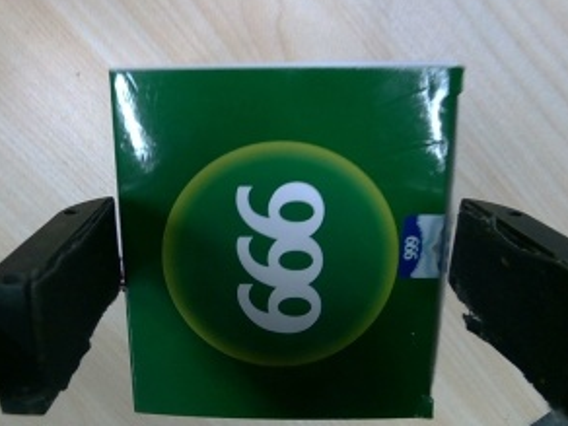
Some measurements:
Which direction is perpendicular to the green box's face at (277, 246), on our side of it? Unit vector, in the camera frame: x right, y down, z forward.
[0.03, 0.26, -0.97]
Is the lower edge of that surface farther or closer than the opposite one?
Farther
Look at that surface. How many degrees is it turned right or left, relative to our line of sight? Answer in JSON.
{"direction": "right", "degrees": 1}
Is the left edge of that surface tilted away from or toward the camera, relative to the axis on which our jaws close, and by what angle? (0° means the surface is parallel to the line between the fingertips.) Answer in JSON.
{"direction": "away", "degrees": 3}
